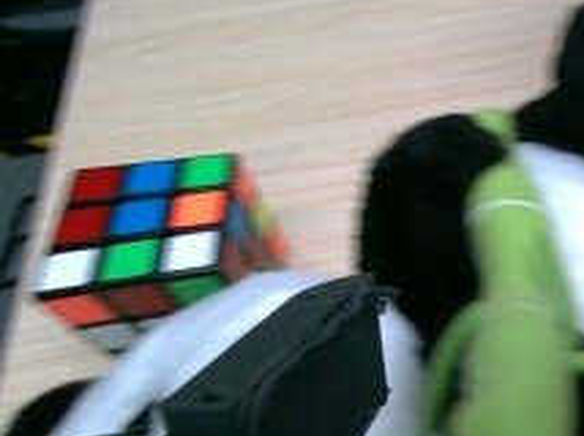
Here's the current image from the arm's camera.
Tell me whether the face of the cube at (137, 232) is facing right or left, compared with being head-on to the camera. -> Left
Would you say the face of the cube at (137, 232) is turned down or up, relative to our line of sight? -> Up
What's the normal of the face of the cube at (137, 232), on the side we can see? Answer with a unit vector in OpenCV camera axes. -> (-0.31, -0.63, -0.72)
